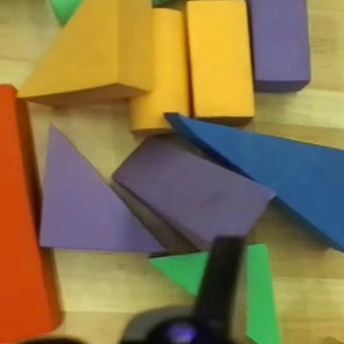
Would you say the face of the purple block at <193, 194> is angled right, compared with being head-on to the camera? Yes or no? No.
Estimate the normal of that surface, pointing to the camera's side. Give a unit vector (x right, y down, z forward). x=-0.65, y=-0.64, z=-0.40
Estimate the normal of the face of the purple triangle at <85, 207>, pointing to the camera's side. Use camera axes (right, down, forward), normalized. x=0.01, y=-0.13, z=-0.99
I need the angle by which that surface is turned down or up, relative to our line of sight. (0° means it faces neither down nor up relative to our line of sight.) Up by 5°.
